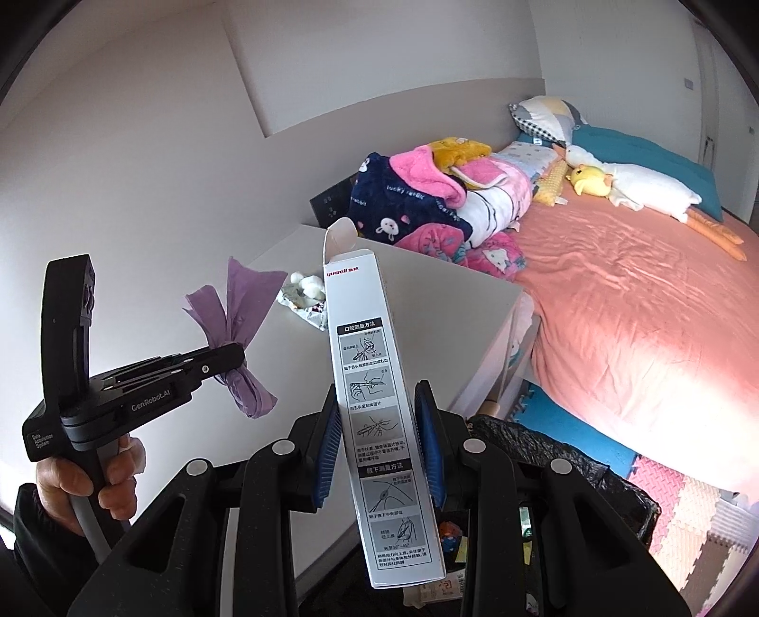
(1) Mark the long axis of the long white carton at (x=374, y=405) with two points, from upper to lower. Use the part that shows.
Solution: (x=341, y=218) and (x=412, y=585)
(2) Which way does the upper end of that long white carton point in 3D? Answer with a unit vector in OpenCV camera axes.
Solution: (-0.19, -0.84, 0.52)
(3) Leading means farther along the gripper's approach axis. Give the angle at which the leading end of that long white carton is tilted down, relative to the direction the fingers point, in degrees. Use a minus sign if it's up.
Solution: -45
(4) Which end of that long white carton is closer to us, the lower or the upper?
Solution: the lower end
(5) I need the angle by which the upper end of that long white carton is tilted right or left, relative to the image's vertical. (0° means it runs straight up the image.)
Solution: 11 deg left
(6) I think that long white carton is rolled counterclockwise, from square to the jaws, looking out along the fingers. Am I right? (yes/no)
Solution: yes
